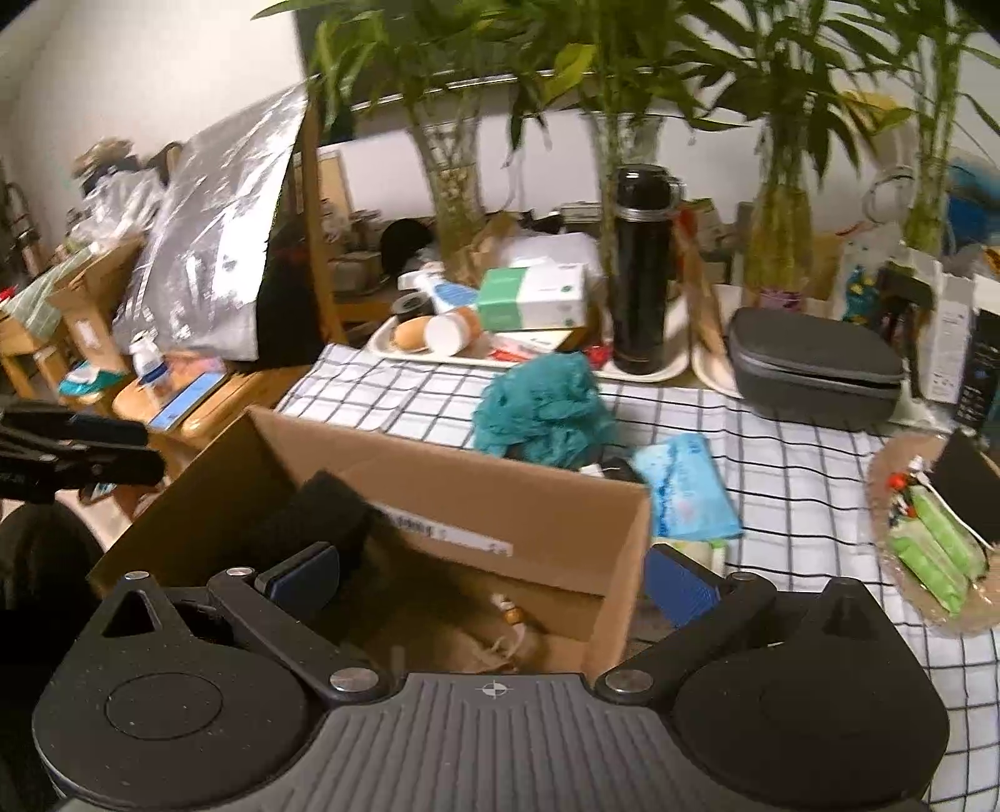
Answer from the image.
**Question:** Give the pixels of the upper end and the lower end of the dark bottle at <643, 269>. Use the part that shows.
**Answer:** <648, 164> and <634, 374>

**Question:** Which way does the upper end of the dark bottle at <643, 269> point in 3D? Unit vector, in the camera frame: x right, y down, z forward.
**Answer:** x=-0.08, y=-0.77, z=-0.63

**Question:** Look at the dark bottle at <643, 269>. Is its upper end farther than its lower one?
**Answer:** no

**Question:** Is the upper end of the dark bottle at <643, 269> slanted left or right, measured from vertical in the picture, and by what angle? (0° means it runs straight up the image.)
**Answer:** right by 4°

